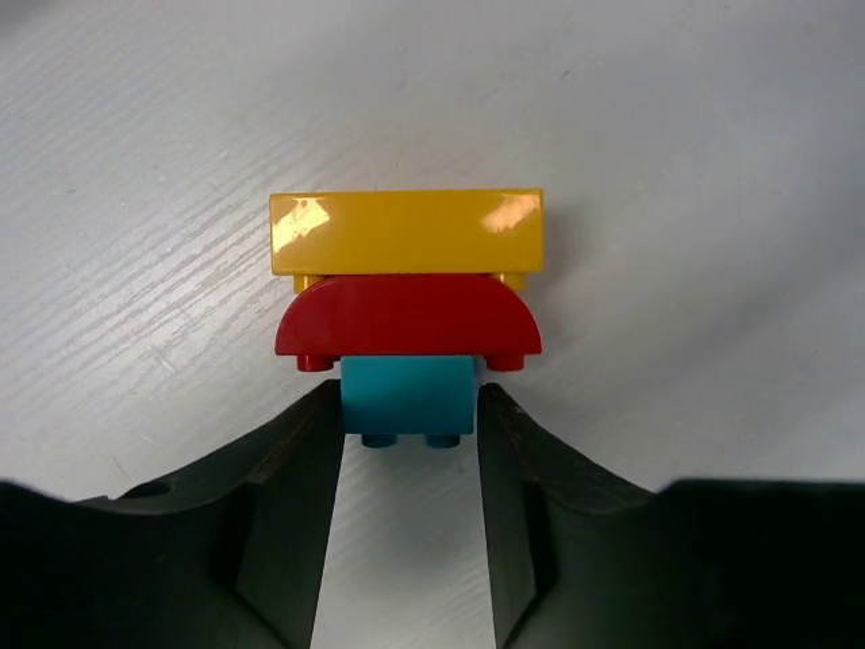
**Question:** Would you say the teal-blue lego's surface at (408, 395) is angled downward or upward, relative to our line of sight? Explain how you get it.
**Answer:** Normal (right, down, forward): x=-0.04, y=0.15, z=-0.99
Result: Downward

